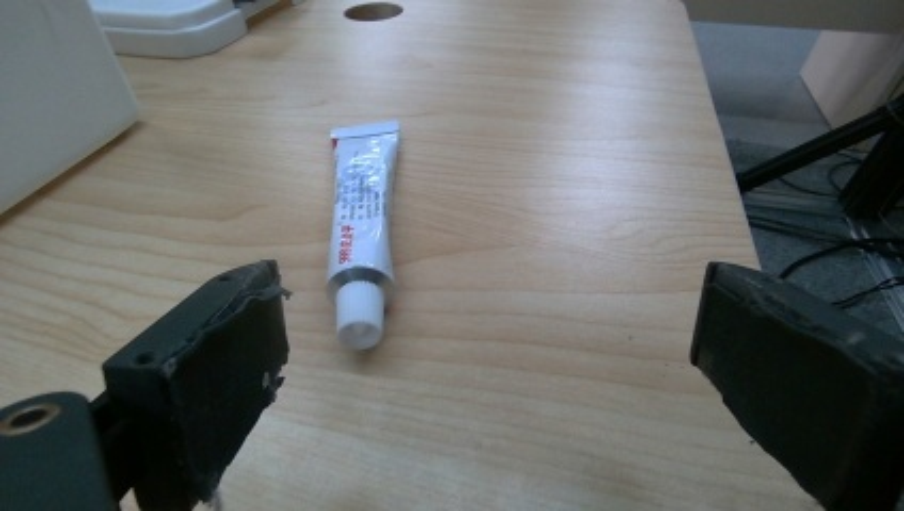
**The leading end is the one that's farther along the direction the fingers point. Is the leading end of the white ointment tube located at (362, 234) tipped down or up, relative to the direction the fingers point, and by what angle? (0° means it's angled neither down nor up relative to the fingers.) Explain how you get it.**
Ends: upper (367, 119); lower (356, 348)
Axis, lower to upper (right, down, forward): [-0.12, -0.65, 0.75]
Fingers: [-0.01, -0.30, 0.96]
Result: 24 degrees up

